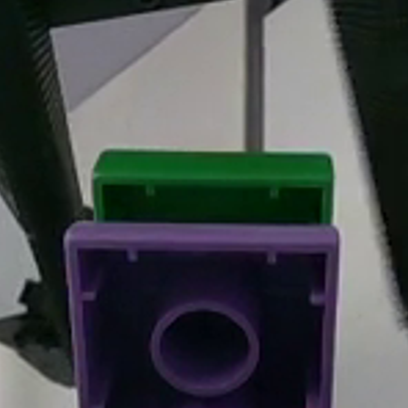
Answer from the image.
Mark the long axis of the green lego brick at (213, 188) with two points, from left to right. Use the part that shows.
(94, 188) and (332, 187)
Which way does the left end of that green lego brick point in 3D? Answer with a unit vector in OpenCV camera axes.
(-1.00, 0.01, 0.06)
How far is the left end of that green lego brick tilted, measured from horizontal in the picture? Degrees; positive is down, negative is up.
0
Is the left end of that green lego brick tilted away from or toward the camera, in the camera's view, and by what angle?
Away by 3 degrees
